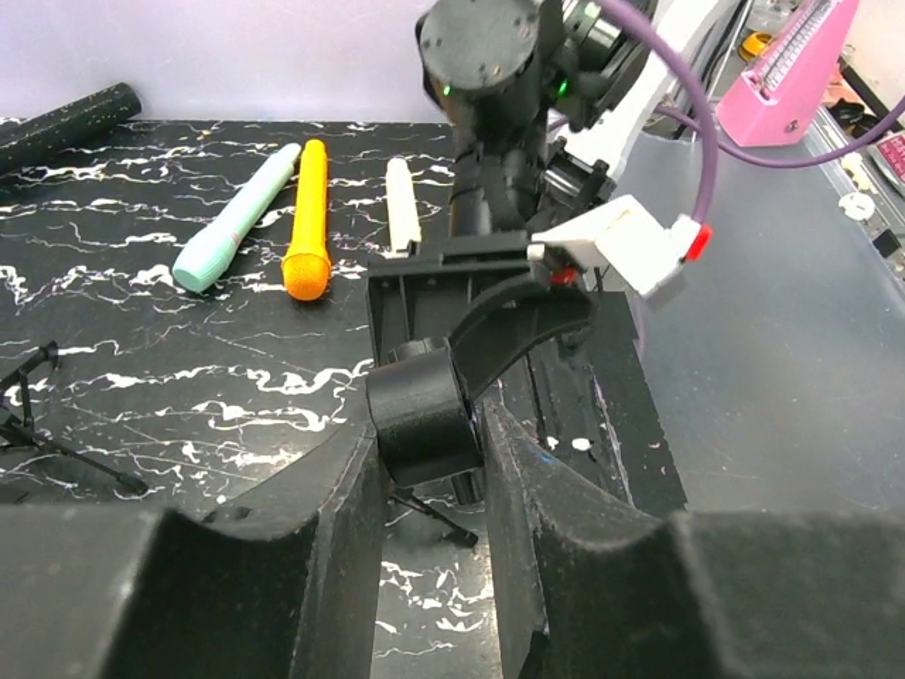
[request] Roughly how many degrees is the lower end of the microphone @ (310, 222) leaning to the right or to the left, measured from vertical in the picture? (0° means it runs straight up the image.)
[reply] 4° left
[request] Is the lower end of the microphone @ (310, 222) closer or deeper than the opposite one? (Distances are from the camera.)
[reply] Closer
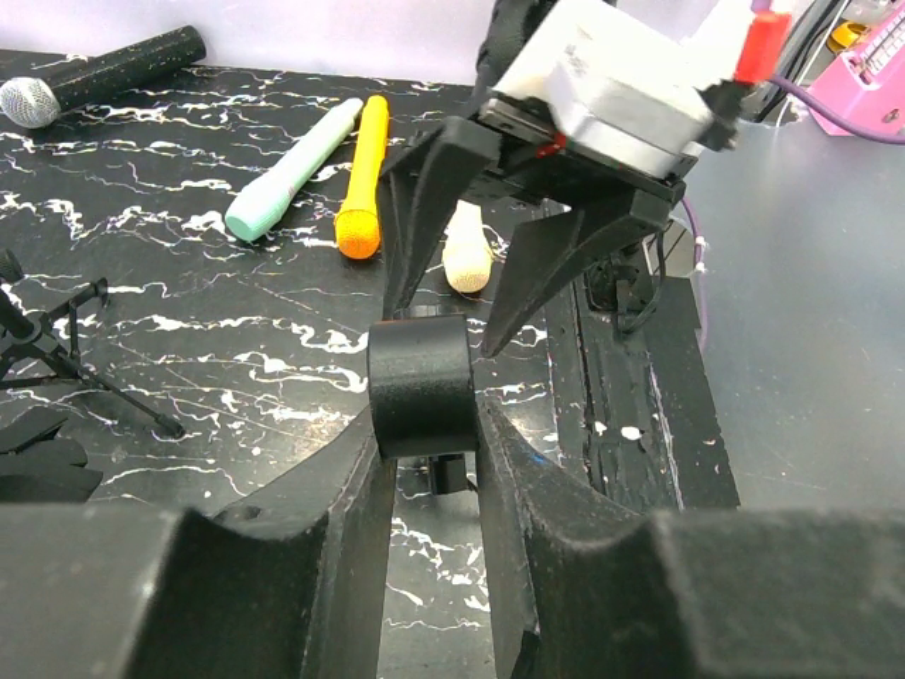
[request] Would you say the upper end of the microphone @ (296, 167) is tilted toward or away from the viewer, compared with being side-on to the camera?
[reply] Away
